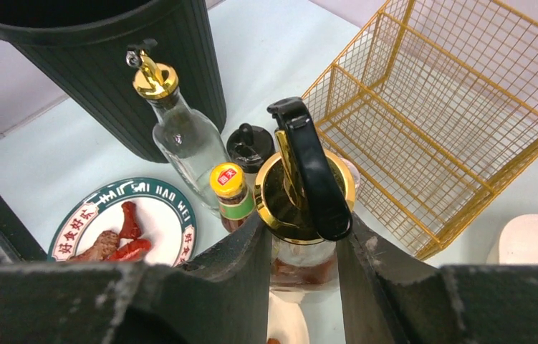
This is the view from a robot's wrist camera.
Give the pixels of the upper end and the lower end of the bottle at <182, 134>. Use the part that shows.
<140, 41> and <220, 214>
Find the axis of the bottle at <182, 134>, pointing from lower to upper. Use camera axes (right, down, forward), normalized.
x=-0.10, y=-0.61, z=-0.79
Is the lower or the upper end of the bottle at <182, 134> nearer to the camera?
the upper end
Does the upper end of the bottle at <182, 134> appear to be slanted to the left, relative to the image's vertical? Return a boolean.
true
